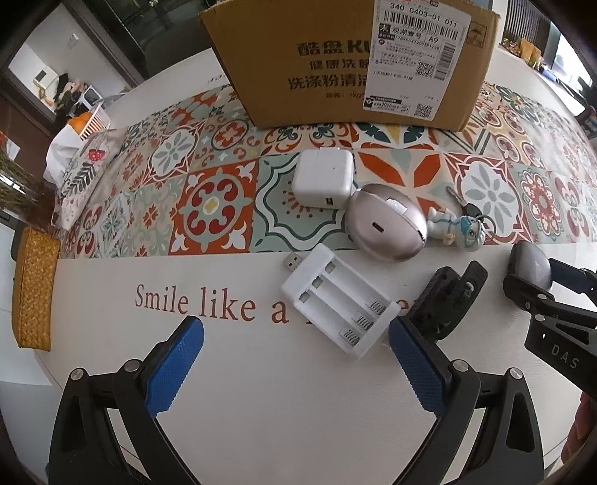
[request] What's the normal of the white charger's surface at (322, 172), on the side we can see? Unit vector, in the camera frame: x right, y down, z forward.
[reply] [-0.23, -0.29, -0.93]
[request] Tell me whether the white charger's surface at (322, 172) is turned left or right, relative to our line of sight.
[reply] Left
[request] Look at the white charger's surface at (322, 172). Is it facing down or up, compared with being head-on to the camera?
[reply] Up
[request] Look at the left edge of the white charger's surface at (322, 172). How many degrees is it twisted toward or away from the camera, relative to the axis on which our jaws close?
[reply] 15° away from the camera
